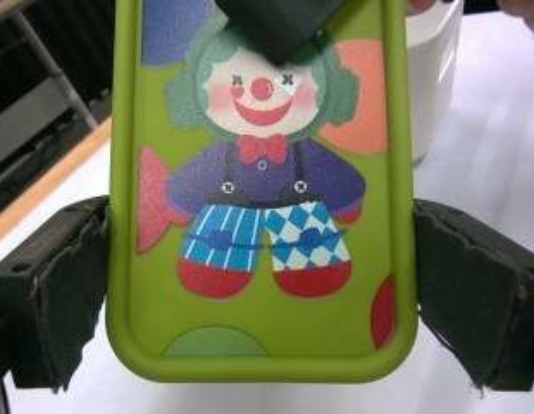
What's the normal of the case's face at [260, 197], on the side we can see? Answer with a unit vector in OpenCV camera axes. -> [0.10, -0.17, -0.98]
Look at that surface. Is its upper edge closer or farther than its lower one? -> farther
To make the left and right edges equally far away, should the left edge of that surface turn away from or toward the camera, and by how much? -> turn it away from the camera by 5 degrees
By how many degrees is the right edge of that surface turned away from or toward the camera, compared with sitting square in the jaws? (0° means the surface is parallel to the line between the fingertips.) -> toward by 1 degree
